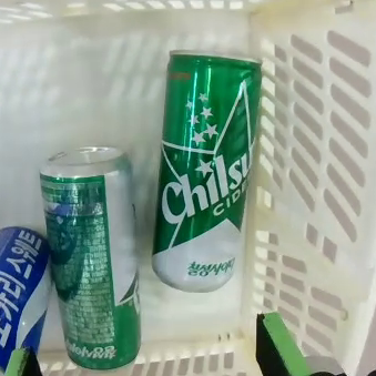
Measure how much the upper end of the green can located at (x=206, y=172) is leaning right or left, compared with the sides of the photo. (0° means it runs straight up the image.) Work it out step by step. Ends: upper (x=217, y=53); lower (x=189, y=291)
Result: 7 degrees right
